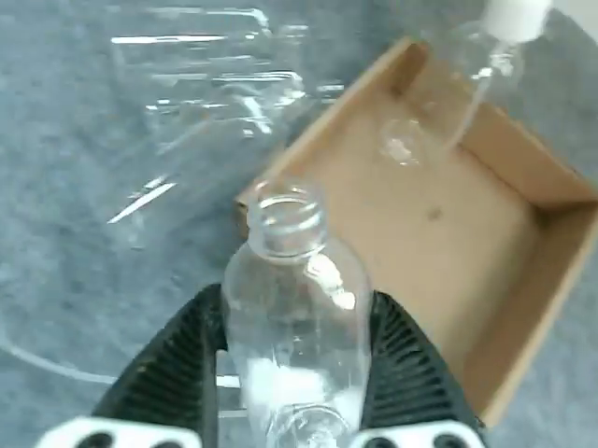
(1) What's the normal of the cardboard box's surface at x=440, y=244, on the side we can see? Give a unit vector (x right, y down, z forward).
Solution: x=0.18, y=-0.31, z=-0.94
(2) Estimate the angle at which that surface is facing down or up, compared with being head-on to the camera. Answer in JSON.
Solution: {"direction": "up", "degrees": 17}
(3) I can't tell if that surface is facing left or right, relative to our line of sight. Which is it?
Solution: Right.
